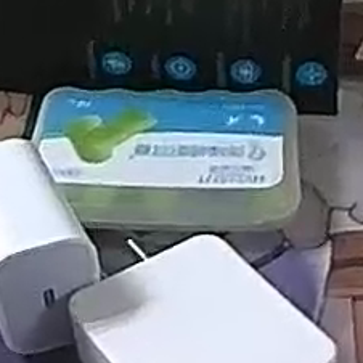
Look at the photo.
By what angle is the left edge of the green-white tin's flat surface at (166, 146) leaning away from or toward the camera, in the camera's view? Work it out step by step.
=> Normal (right, down, forward): [-0.04, -0.70, -0.71]
Result: 4 degrees away
